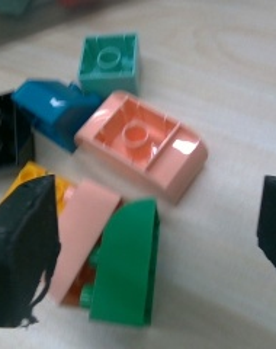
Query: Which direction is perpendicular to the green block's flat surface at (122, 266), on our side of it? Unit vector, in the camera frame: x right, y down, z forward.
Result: [-0.06, -0.39, -0.92]
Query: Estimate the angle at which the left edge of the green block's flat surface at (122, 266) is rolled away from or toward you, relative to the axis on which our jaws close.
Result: Away by 5°.
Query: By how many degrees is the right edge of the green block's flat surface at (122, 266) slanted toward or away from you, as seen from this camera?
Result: Toward by 6°.
